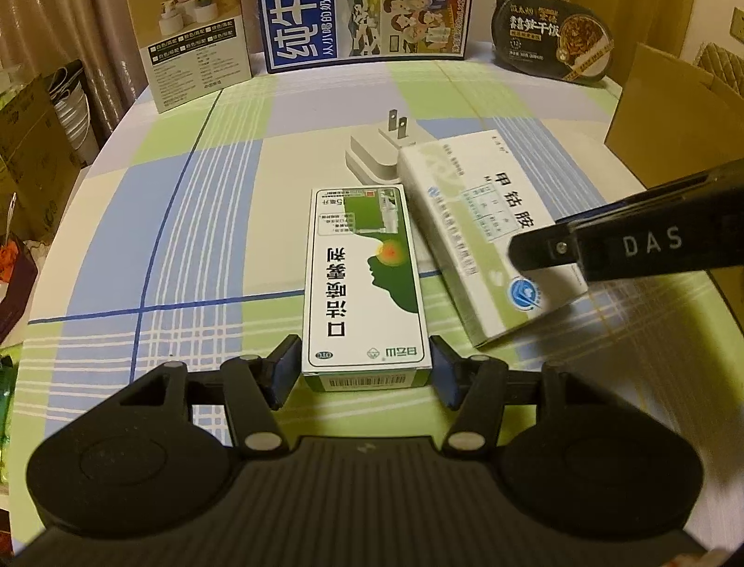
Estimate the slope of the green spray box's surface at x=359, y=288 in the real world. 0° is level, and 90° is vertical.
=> 1°
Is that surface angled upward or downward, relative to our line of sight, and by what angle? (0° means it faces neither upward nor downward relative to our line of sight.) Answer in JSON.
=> {"direction": "up", "degrees": 32}
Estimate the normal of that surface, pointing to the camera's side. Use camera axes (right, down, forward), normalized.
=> x=0.02, y=-0.54, z=-0.84
